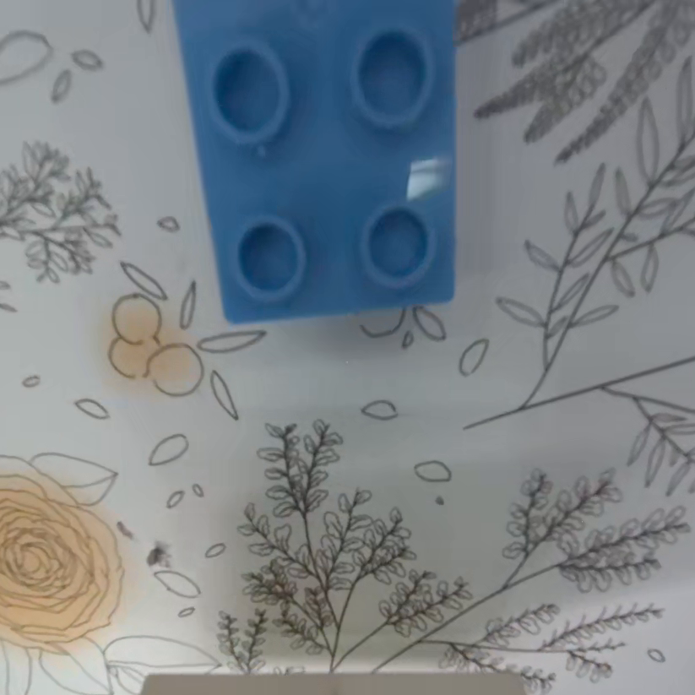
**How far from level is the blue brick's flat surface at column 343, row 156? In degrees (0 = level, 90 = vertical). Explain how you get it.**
Normal (right, down, forward): (0.01, 0.22, -0.98)
Up: (0.02, 0.21, -0.98)
Result: 1°

